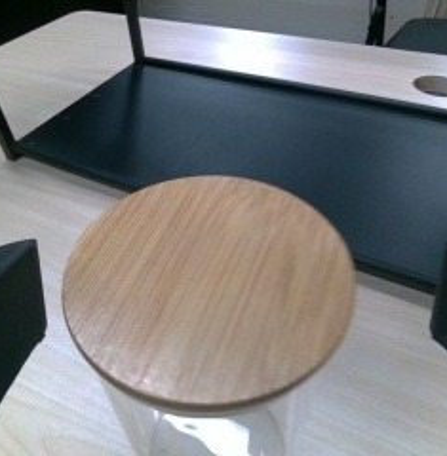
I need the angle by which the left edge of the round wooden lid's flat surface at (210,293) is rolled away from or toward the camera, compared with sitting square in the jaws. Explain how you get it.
Normal (right, down, forward): [-0.01, -0.71, -0.71]
Line between the fingertips: [1.00, 0.01, 0.07]
Result: 3° away
